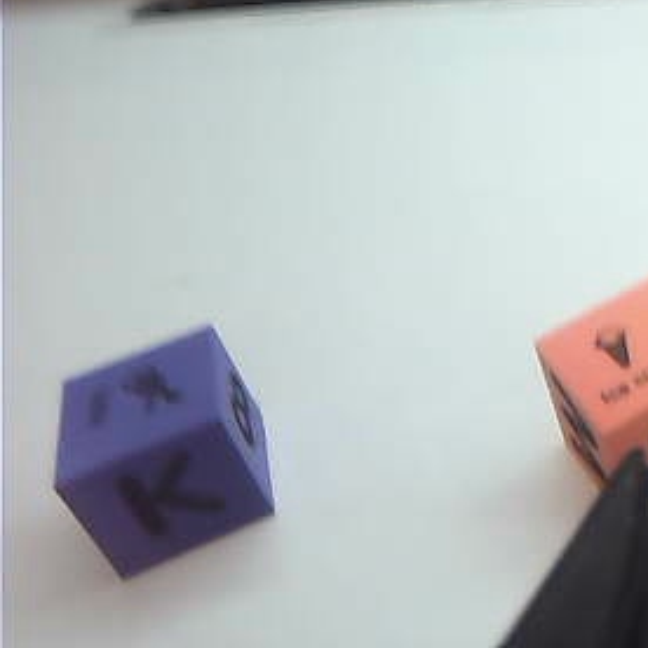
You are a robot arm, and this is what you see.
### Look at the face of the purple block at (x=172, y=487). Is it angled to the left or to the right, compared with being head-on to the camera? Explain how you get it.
Normal (right, down, forward): x=0.18, y=0.60, z=-0.78
Result: right

